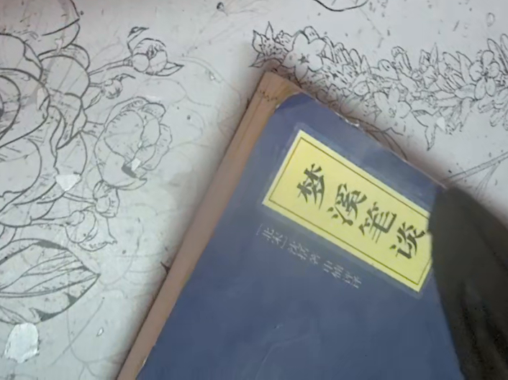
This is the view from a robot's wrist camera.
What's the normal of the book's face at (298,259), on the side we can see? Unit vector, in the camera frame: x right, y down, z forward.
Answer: x=0.42, y=0.42, z=-0.81
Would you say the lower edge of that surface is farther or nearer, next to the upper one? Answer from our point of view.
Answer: Farther
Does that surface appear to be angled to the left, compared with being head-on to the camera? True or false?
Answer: False
